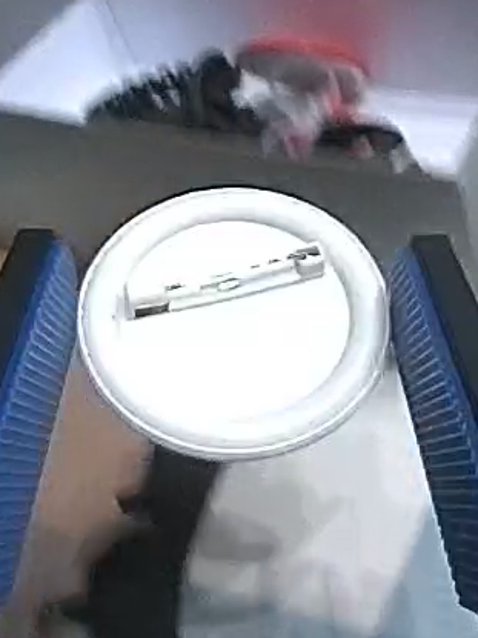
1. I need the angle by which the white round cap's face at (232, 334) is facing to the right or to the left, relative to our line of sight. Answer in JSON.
{"direction": "right", "degrees": 2}
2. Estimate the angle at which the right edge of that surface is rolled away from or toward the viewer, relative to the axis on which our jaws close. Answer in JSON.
{"direction": "away", "degrees": 2}
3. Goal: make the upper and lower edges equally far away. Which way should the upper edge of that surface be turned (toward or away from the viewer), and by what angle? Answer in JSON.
{"turn": "toward", "degrees": 22}
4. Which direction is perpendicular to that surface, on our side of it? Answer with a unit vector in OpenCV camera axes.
(0.04, -0.39, -0.92)
